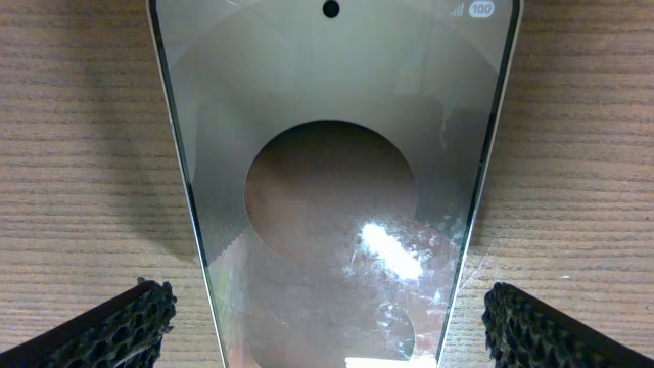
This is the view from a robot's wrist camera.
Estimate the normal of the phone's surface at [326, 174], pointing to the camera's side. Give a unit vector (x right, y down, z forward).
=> [-0.06, 0.40, -0.92]
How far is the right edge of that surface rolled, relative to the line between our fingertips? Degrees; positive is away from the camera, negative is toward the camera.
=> -3
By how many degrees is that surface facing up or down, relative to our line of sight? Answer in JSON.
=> {"direction": "down", "degrees": 22}
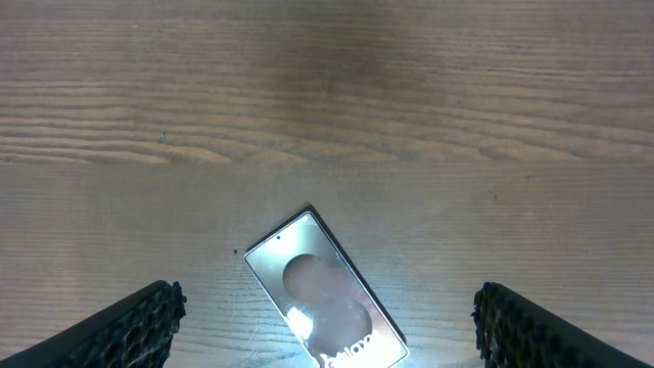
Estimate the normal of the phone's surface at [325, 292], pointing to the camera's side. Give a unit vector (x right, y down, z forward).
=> [-0.01, -0.01, -1.00]
